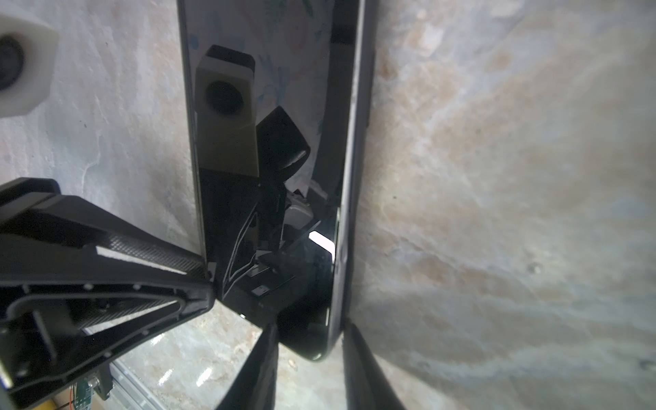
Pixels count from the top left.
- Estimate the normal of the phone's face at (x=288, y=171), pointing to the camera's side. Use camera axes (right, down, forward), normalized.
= x=-0.37, y=0.23, z=-0.90
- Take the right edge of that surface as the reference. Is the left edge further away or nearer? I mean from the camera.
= Further away
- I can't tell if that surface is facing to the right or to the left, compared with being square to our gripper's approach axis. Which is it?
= Left
